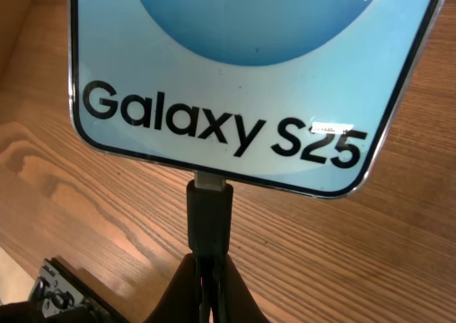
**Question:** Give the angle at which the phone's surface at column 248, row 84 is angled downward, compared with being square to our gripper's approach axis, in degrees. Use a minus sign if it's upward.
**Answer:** -8

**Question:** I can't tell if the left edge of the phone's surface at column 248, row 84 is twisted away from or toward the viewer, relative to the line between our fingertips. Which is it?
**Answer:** away

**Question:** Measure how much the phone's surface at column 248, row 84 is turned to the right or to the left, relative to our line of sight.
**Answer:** 3° left

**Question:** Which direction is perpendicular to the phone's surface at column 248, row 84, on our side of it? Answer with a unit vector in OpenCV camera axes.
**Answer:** x=-0.11, y=0.28, z=-0.95

